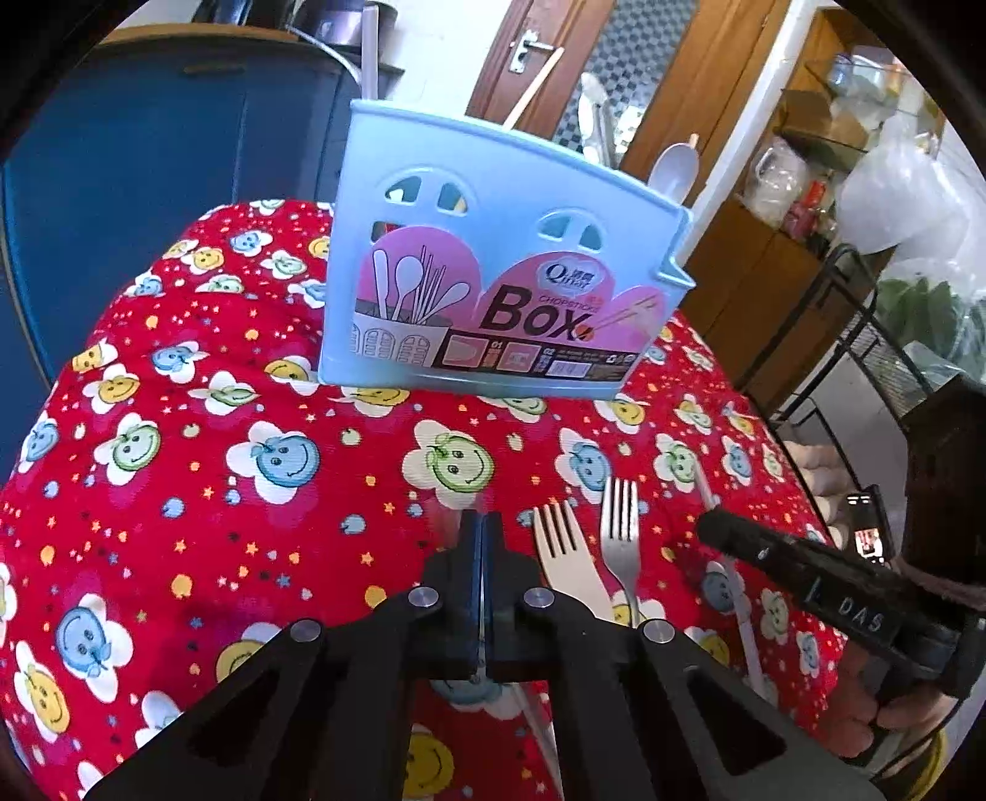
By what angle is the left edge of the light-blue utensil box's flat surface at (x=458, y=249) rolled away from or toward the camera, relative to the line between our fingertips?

6° toward the camera

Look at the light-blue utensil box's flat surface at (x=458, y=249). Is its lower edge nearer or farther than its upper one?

farther

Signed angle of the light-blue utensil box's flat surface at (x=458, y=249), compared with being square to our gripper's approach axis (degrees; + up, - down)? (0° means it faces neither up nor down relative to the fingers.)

-32

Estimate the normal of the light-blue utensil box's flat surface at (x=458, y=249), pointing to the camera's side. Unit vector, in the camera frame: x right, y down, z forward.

(0.13, 0.70, -0.71)

